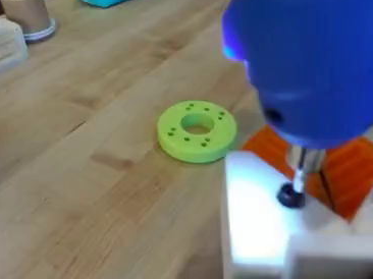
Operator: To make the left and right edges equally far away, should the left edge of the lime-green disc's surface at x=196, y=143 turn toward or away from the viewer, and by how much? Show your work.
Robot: Normal (right, down, forward): x=0.03, y=-0.72, z=-0.69
Result: turn it 4 degrees away from the viewer
